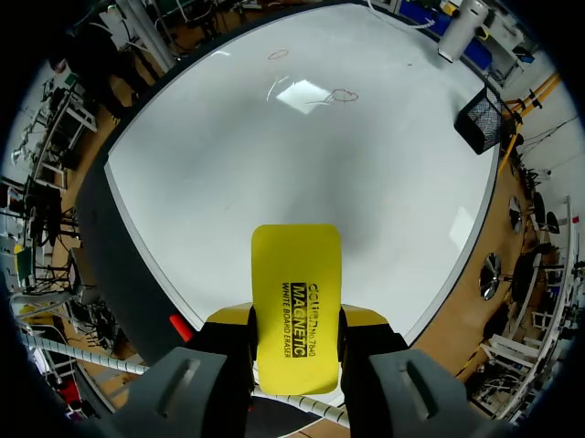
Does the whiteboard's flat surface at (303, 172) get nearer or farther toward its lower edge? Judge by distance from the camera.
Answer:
Nearer.
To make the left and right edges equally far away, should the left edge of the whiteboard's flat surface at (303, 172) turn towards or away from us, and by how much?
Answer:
0°.
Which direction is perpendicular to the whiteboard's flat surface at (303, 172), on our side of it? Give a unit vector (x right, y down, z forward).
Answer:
(-0.06, -0.16, -0.99)
